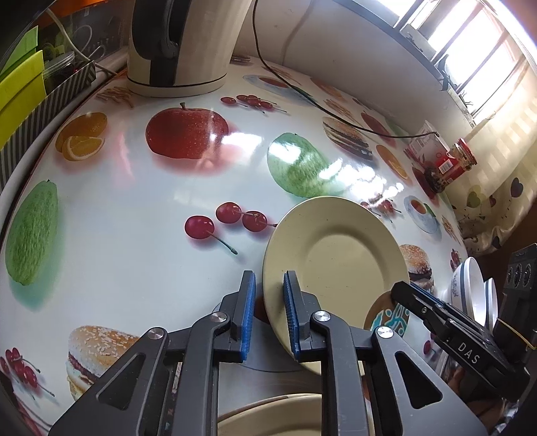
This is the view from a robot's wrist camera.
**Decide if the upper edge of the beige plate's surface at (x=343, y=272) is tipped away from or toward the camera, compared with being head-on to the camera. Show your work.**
Normal (right, down, forward): [0.30, -0.41, -0.86]
Result: away from the camera

